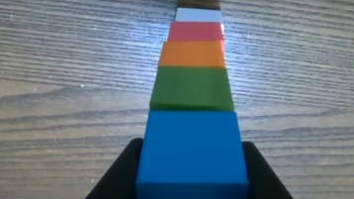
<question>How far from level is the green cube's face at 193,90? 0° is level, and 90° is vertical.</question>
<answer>86 deg</answer>
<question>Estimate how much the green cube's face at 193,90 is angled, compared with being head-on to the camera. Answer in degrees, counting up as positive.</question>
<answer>57</answer>
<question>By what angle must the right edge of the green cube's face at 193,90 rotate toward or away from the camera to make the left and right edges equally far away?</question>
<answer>turn it away from the camera by 1 deg</answer>
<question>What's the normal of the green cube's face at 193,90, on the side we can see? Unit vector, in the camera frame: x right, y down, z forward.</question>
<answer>[-0.04, -0.82, -0.57]</answer>
